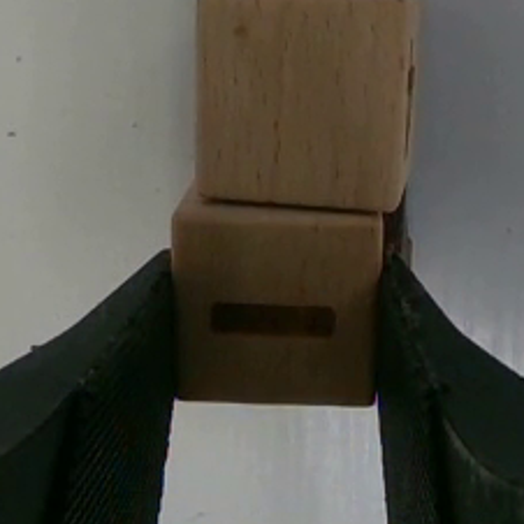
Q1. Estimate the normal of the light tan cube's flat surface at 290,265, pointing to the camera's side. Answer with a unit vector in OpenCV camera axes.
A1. [-0.17, 0.30, -0.94]

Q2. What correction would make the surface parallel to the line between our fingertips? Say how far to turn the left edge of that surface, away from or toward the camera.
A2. Turn it 6° toward the camera.

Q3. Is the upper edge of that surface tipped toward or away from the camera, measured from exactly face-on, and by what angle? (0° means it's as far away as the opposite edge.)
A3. 18° toward the camera.

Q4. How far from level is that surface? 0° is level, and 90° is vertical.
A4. 4°.

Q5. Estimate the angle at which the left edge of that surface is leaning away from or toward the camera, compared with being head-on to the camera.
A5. 9° away from the camera.

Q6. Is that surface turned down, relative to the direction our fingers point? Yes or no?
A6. No.

